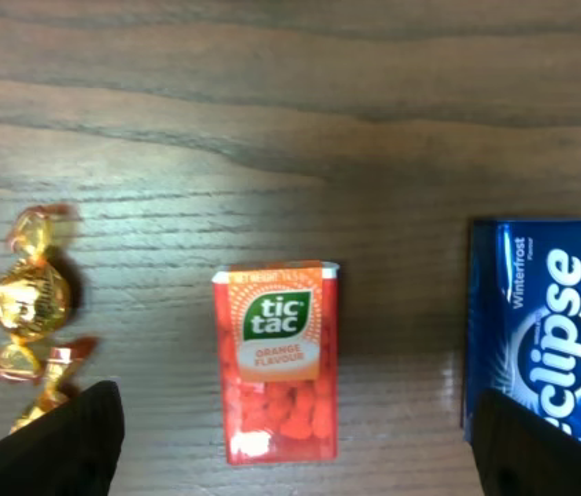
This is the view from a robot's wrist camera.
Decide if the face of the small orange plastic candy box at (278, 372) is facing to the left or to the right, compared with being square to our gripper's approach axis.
right
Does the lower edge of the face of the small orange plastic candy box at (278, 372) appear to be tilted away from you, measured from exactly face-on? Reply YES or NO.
YES
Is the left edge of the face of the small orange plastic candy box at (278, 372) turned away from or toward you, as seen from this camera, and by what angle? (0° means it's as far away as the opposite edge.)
4 degrees toward
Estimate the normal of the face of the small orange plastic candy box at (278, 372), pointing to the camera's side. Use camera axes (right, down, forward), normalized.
[0.09, 0.12, -0.99]
